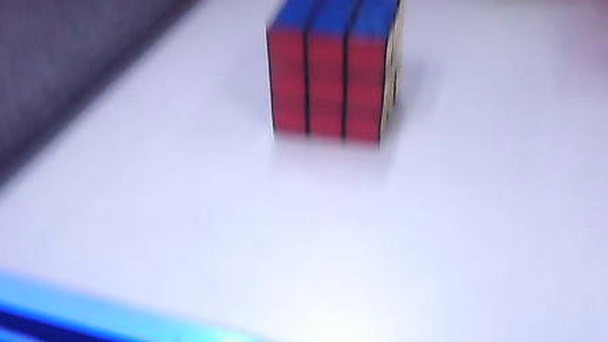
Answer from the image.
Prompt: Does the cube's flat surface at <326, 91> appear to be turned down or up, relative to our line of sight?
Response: down

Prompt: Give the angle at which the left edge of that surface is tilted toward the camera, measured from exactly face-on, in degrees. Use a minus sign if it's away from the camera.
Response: -14

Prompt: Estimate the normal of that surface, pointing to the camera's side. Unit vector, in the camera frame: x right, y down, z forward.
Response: x=-0.23, y=0.56, z=-0.79

